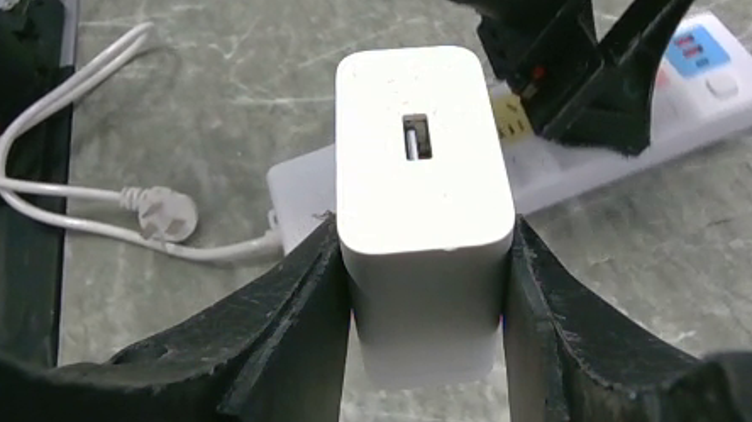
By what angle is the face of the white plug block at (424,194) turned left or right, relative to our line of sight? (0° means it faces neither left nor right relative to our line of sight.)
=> 1 deg left
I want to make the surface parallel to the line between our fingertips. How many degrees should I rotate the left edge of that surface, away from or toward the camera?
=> turn it 1 deg away from the camera
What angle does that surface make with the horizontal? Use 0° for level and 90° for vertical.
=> 10 deg
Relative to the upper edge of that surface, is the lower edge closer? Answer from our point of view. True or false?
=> true
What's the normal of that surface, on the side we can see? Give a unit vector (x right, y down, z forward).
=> (-0.07, -0.60, -0.80)
